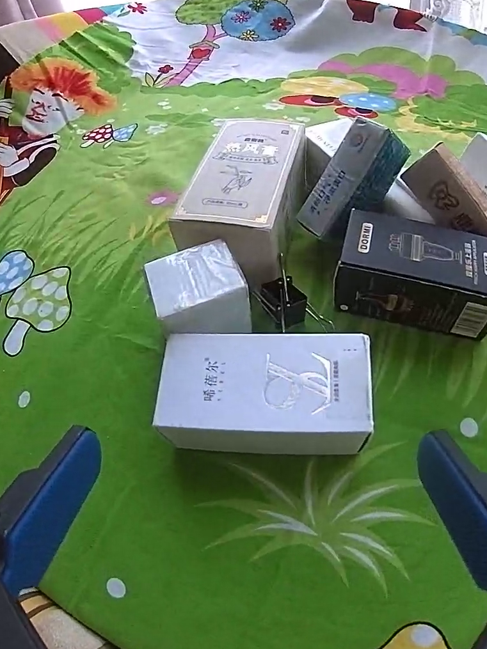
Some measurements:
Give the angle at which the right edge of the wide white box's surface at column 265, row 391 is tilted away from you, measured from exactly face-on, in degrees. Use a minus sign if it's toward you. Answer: -5
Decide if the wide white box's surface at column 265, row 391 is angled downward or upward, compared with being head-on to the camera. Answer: up
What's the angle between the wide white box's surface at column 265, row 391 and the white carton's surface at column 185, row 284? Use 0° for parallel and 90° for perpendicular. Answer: 2°
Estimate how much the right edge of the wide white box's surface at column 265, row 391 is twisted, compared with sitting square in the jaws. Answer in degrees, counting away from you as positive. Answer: -6
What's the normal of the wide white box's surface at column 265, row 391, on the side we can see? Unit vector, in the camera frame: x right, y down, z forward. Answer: [-0.14, -0.50, -0.86]
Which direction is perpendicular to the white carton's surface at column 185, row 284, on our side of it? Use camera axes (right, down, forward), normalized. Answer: [-0.10, -0.50, -0.86]
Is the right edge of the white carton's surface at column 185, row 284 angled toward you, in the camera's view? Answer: yes
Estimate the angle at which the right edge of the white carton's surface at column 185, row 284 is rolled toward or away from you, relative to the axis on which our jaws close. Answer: 4° toward
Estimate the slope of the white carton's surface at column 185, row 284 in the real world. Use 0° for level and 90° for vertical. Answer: 1°
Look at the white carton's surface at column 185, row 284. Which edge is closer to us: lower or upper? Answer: lower
